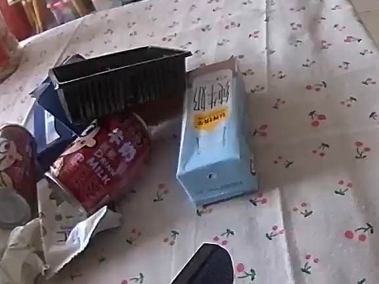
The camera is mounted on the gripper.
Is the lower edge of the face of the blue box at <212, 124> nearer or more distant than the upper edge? Nearer
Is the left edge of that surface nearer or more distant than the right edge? More distant
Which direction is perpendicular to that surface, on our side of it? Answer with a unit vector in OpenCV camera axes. x=-0.38, y=-0.70, z=-0.61
